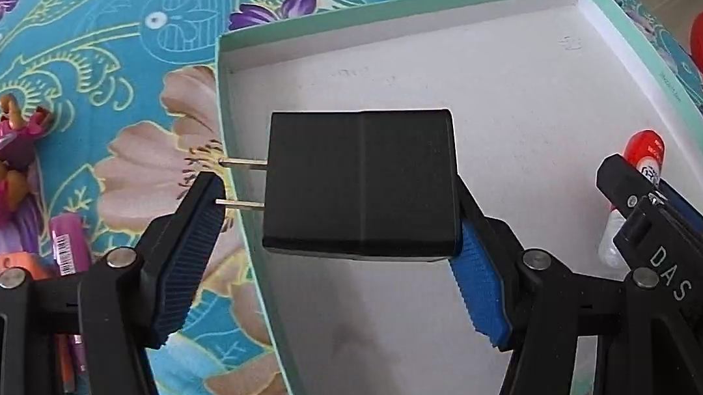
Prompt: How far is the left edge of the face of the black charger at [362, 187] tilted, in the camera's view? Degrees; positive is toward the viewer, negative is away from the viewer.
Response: 2

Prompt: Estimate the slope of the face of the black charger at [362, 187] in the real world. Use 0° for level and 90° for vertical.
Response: 7°

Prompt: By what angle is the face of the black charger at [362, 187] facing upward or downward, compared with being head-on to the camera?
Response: 18° up

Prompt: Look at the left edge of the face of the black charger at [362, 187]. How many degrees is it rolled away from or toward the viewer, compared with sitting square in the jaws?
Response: 4° away

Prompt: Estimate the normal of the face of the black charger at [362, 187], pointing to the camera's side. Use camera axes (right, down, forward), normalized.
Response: x=0.01, y=-0.28, z=-0.96

